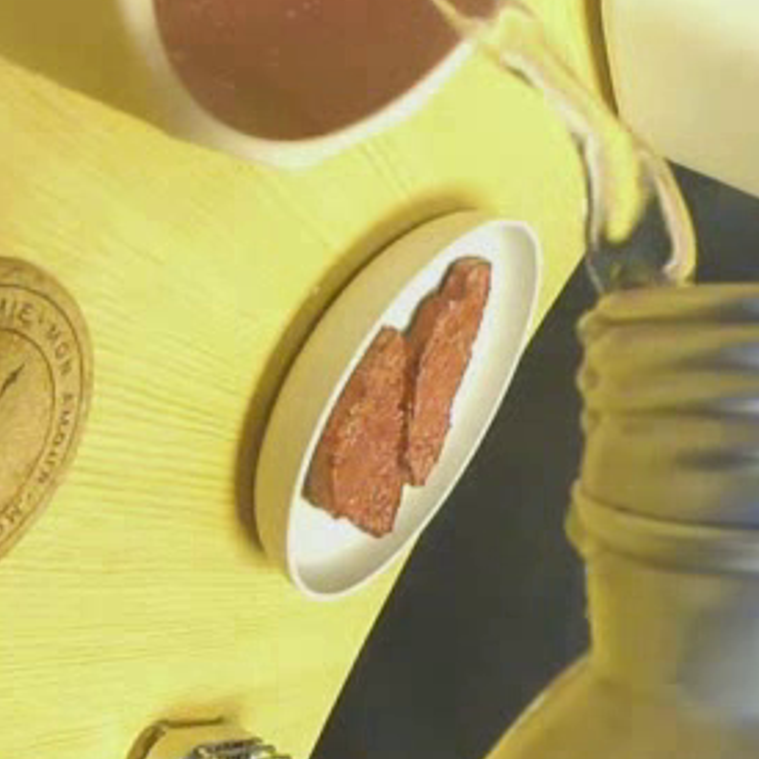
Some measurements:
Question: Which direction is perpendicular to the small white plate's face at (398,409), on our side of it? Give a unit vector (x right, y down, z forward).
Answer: (0.82, 0.37, -0.43)

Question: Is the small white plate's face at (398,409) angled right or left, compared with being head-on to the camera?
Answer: Right

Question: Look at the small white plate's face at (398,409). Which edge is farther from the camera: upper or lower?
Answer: The lower edge

